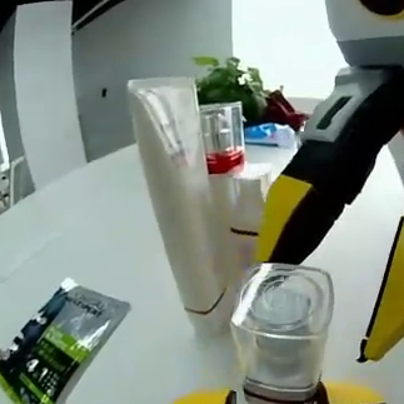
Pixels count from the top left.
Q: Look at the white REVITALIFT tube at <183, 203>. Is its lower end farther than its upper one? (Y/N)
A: Y
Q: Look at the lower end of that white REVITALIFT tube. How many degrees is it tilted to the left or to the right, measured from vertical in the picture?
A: 12 degrees right
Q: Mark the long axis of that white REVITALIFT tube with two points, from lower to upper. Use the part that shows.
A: <217, 333> and <163, 73>
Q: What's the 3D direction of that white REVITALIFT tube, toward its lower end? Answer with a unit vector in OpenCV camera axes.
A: [0.18, 0.93, 0.33]
